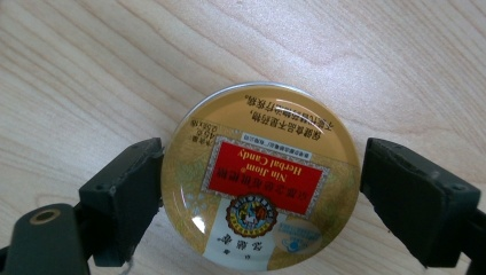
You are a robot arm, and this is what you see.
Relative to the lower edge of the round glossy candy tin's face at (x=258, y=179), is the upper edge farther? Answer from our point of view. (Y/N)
N
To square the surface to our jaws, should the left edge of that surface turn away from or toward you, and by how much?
0°
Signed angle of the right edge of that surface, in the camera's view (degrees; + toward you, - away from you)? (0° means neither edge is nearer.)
-4
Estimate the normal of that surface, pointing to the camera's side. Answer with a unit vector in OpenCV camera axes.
(0.01, 0.22, -0.98)
